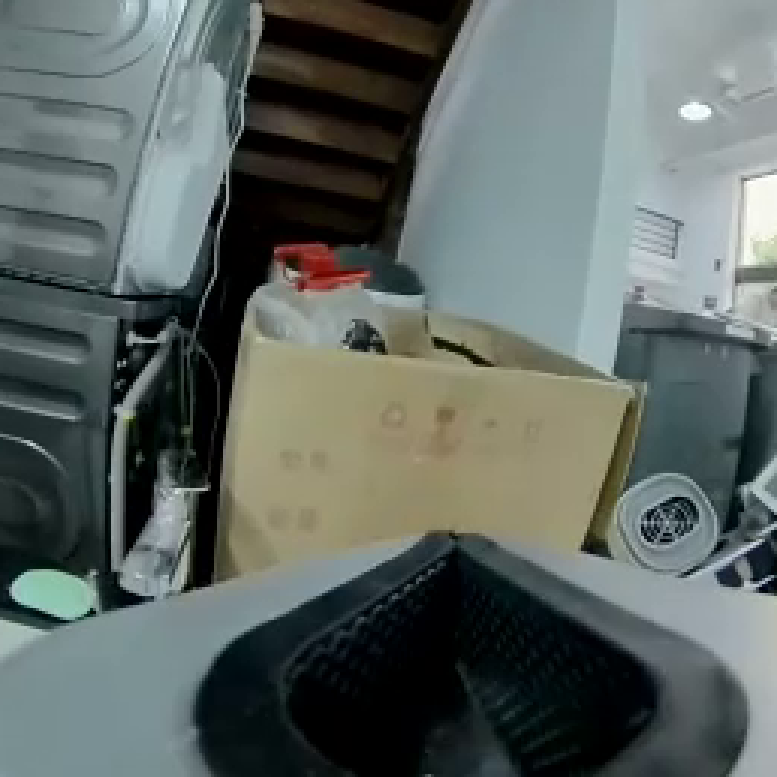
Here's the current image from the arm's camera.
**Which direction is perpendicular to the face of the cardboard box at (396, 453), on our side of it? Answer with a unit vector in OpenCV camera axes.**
(0.20, 0.28, -0.94)

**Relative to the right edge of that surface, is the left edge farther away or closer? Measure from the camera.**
Closer

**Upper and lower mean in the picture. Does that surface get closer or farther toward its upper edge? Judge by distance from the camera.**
Closer

